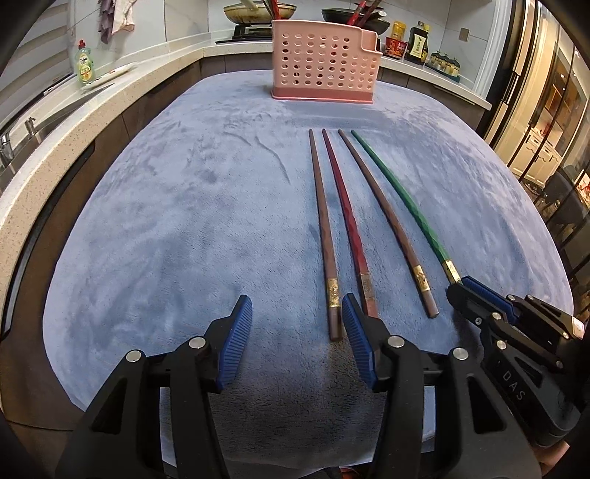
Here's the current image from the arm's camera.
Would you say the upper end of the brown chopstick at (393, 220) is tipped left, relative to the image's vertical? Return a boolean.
True
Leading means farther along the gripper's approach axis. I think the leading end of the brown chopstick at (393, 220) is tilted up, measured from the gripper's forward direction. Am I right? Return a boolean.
True
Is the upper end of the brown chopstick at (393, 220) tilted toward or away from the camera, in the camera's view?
Away
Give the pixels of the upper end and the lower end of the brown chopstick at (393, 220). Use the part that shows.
(338, 130) and (434, 317)
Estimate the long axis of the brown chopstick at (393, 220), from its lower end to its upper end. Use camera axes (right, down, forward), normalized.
[-0.16, -0.80, 0.57]
